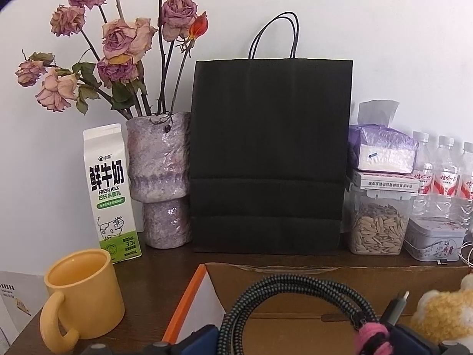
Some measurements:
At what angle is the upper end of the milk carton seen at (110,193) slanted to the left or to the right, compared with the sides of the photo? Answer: 8° left.
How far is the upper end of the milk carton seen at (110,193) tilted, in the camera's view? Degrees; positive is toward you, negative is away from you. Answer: 9
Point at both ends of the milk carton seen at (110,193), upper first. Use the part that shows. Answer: (104,125) and (124,261)
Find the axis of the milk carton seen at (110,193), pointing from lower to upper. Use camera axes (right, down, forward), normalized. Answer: (-0.05, -0.99, -0.15)
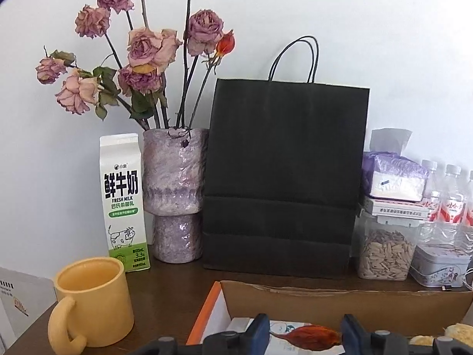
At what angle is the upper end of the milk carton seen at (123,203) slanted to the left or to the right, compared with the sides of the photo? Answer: 4° left.
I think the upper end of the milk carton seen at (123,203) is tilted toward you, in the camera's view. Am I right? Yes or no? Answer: Yes.
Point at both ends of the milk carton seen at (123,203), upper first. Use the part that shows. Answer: (122,133) and (131,272)
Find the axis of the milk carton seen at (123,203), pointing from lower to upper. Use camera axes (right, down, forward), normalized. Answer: (0.01, -1.00, -0.09)
